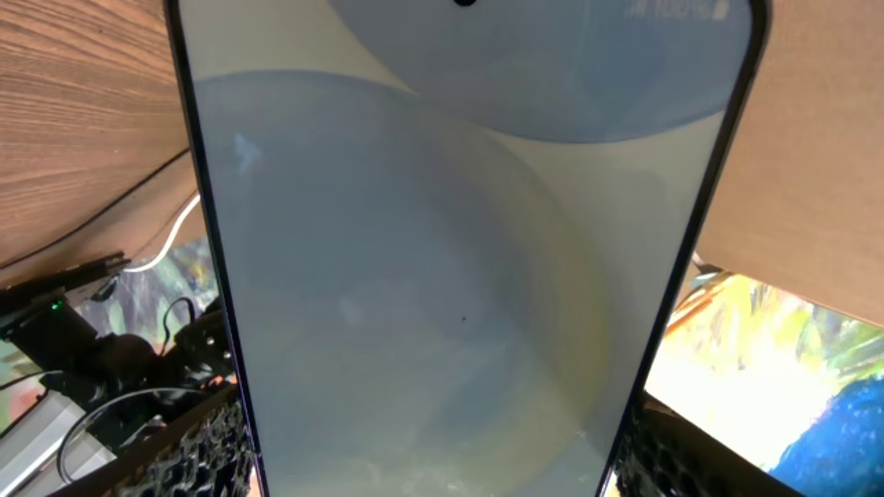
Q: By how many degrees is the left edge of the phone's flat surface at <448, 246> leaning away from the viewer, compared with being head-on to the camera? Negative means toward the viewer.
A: 2
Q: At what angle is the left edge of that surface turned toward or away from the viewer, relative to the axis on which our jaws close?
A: Away by 2 deg.
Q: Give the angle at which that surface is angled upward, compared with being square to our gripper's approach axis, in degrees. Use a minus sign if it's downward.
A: 3
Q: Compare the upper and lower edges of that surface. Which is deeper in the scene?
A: Lower.
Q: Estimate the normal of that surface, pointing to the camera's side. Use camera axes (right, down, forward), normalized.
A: x=-0.05, y=0.40, z=-0.92
